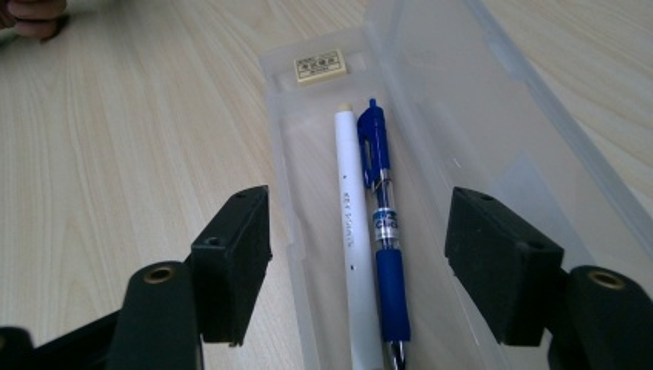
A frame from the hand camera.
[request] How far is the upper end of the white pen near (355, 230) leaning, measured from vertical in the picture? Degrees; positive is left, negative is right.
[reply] 5
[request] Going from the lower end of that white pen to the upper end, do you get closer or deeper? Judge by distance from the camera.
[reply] deeper
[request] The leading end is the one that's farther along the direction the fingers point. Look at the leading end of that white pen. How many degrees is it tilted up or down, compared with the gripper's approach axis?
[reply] up by 44°
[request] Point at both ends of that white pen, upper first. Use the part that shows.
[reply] (345, 104) and (366, 369)
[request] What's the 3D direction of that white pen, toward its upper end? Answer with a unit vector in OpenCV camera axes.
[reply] x=-0.04, y=-0.88, z=0.47
